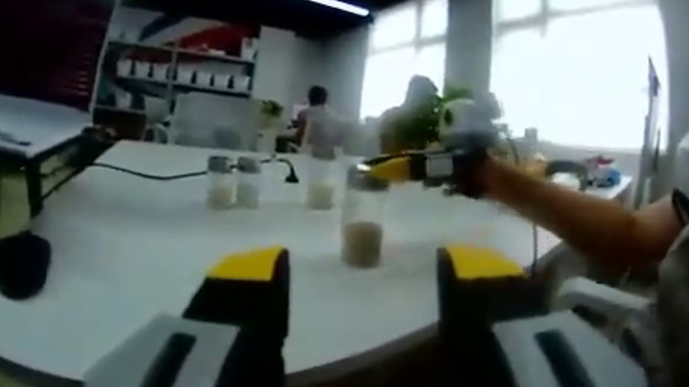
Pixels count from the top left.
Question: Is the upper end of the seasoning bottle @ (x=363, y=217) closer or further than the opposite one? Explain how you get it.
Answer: Ends: upper (x=365, y=166); lower (x=361, y=266)
Axis, lower to upper (right, down, forward): (0.03, -0.97, -0.23)
Result: closer

